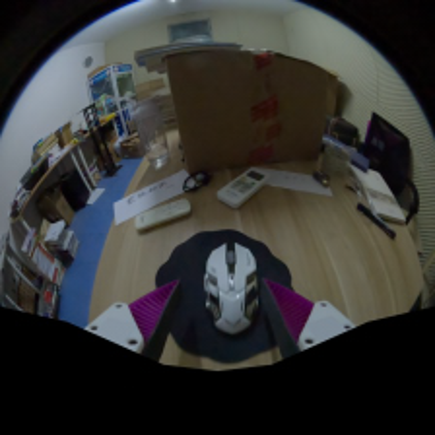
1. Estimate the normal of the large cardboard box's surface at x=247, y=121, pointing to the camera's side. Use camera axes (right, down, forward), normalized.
x=0.19, y=0.72, z=-0.67
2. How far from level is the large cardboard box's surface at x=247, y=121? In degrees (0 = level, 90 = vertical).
89 degrees
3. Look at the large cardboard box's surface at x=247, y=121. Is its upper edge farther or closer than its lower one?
closer
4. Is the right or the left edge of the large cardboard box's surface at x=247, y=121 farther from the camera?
right
